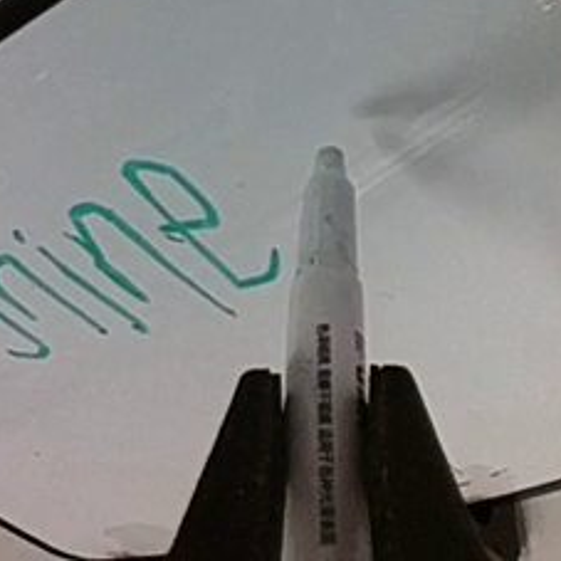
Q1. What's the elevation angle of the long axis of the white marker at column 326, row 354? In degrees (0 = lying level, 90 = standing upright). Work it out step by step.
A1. Ends: upper column 330, row 149; lower column 321, row 560
Axis, lower to upper (right, down, forward): x=0.06, y=-0.59, z=0.81
Up: x=-0.60, y=-0.29, z=-0.74
Result: 28°.

